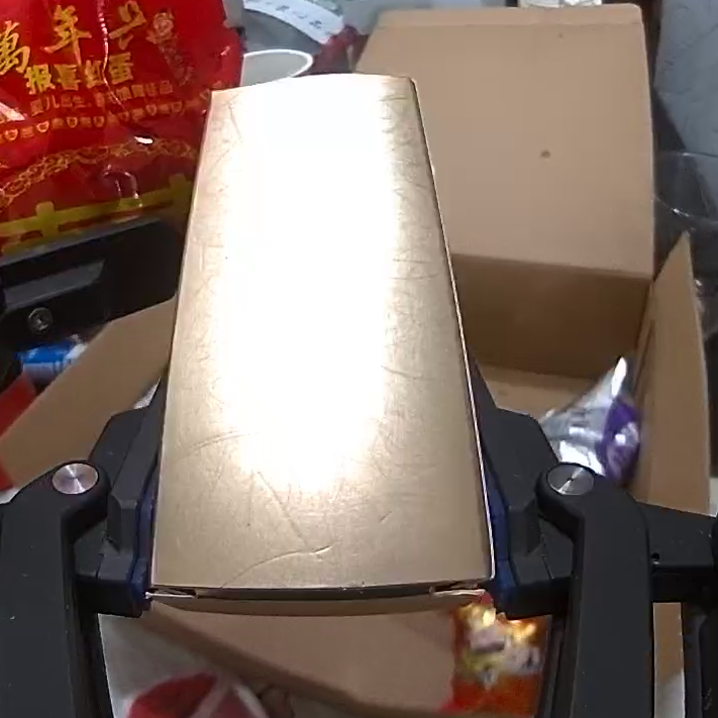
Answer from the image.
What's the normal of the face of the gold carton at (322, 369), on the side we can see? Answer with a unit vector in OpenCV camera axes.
x=-0.06, y=-0.45, z=-0.89
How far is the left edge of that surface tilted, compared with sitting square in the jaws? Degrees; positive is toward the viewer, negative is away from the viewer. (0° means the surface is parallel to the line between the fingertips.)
-7
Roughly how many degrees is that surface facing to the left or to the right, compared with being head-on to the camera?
7° left.
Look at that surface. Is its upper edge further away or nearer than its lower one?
Further away.
